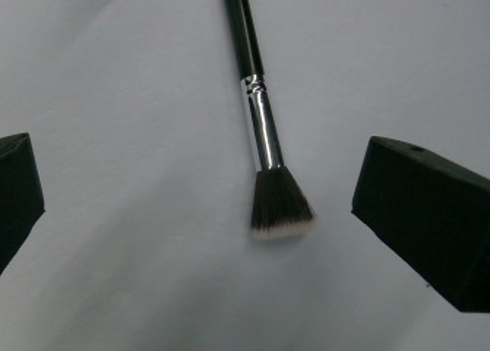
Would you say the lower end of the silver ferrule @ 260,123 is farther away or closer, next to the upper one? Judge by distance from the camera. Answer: Closer.
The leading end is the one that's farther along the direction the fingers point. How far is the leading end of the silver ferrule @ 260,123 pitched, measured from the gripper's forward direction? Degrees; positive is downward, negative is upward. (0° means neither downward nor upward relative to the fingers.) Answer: -60
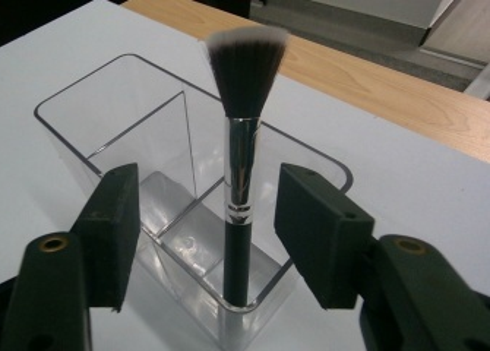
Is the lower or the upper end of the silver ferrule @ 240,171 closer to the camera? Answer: The upper end.
